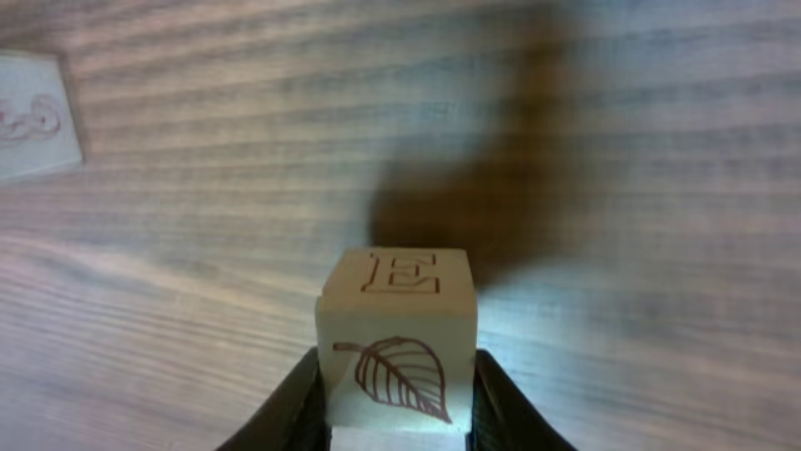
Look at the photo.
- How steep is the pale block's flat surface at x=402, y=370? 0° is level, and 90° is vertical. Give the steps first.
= Normal (right, down, forward): (-0.02, 0.24, -0.97)
Up: (-0.24, 0.39, -0.89)
Result: 16°
